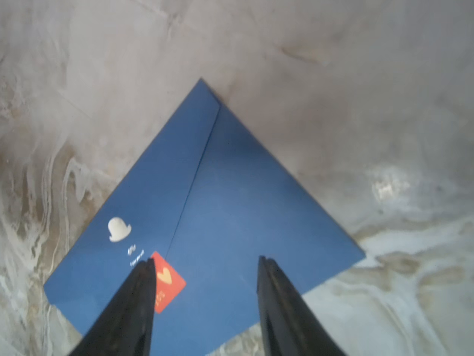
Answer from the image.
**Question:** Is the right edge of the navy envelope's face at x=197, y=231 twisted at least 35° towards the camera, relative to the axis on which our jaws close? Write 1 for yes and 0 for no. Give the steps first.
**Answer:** Normal (right, down, forward): (-0.24, 0.38, -0.89)
Line between the fingertips: (0.99, 0.00, 0.11)
Result: 0

